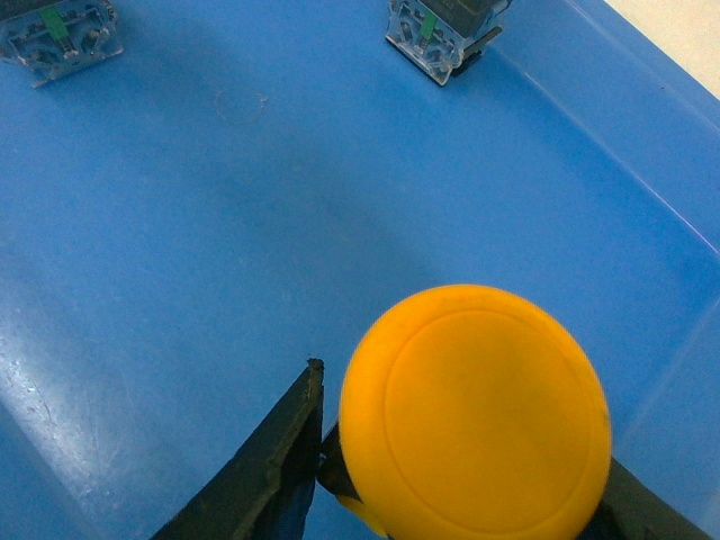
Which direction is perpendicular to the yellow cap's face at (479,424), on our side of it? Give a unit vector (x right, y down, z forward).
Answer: (0.04, -0.36, -0.93)
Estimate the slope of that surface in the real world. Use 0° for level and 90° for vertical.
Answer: 8 deg
